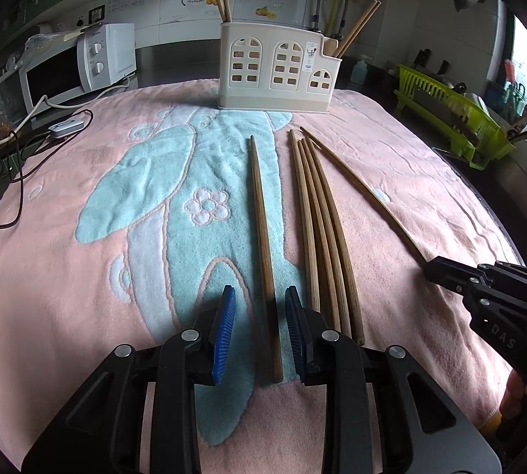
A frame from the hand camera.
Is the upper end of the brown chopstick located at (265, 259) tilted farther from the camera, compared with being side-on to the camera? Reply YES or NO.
YES
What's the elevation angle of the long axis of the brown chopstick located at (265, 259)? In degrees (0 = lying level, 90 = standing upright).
1°
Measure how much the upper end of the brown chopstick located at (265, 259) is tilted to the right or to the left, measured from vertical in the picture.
6° to the left
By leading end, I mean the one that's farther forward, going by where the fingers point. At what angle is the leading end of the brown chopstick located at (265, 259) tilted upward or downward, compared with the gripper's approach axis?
38° upward
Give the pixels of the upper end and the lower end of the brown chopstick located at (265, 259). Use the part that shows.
(252, 136) and (278, 382)
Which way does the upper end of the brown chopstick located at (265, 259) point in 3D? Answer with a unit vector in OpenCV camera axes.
(-0.09, -0.81, 0.59)
